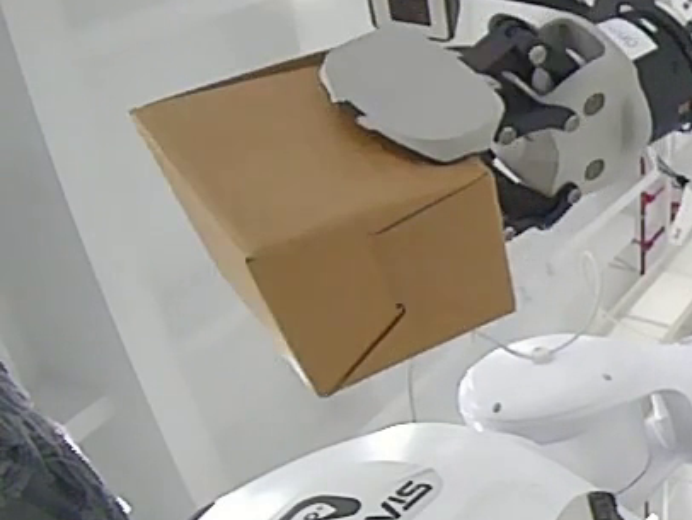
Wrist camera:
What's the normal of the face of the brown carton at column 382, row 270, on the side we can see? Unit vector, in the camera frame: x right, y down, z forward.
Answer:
x=0.42, y=0.63, z=-0.66
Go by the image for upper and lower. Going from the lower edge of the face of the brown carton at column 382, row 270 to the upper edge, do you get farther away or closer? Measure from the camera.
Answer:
Closer.
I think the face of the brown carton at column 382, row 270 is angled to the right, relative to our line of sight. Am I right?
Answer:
Yes.
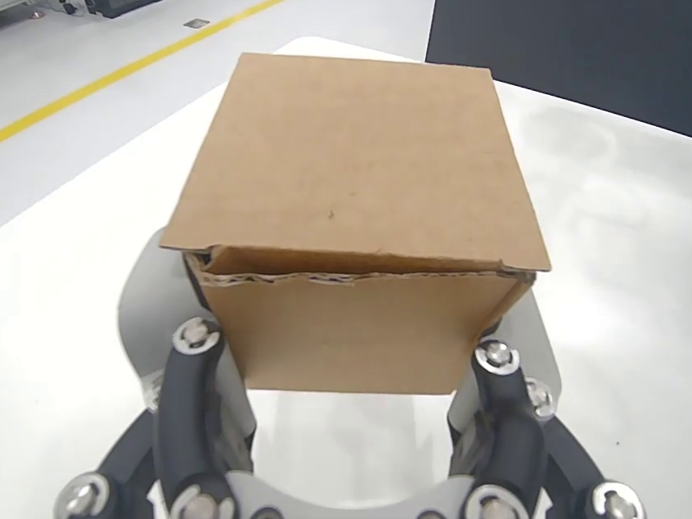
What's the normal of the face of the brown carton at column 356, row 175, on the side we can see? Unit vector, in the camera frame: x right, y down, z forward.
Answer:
x=0.03, y=-0.57, z=-0.82
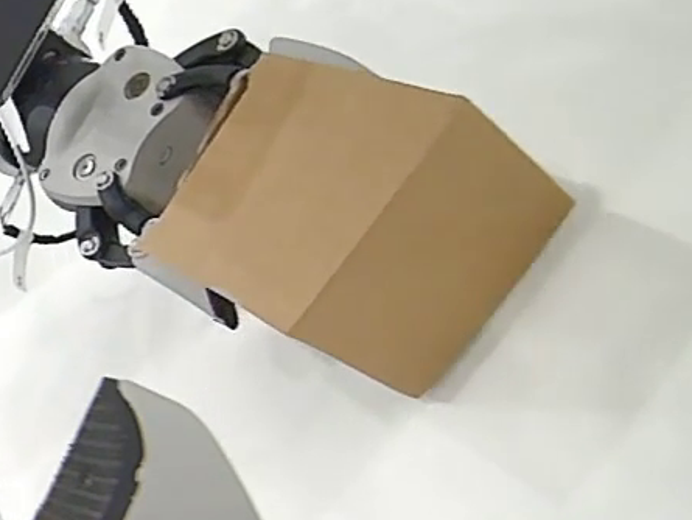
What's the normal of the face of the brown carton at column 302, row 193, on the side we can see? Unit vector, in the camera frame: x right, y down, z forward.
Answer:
x=-0.47, y=-0.36, z=-0.81
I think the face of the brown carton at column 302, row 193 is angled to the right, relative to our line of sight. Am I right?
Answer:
No.
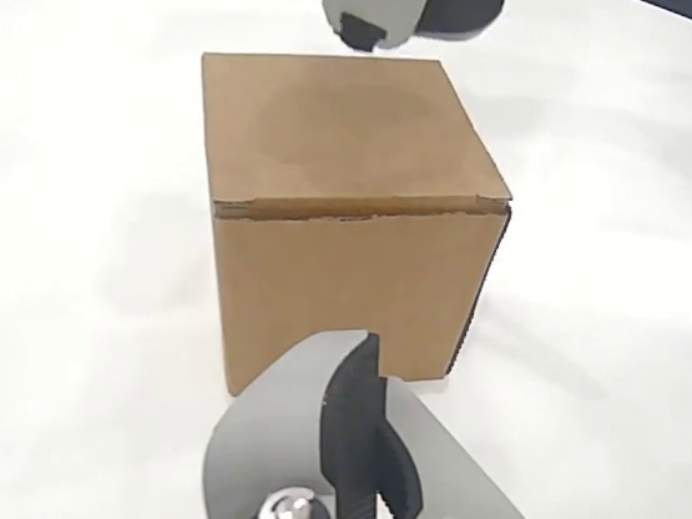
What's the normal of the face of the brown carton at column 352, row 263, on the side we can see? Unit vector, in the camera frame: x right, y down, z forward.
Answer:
x=0.18, y=0.63, z=-0.76
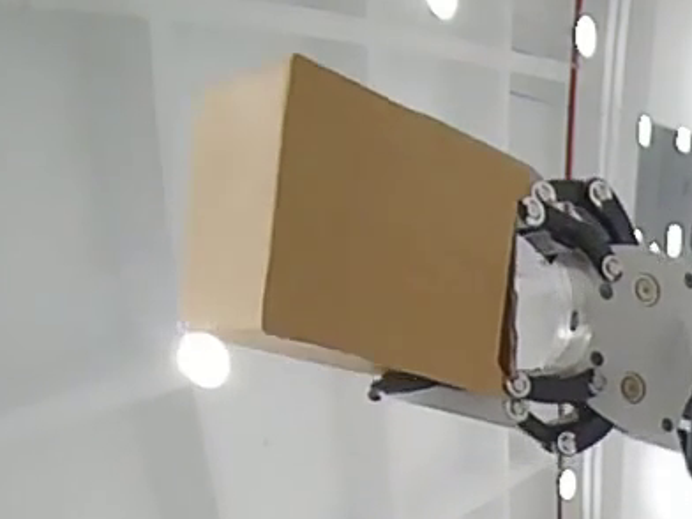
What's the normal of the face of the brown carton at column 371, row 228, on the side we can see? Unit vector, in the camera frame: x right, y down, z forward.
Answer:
x=0.45, y=-0.04, z=-0.89
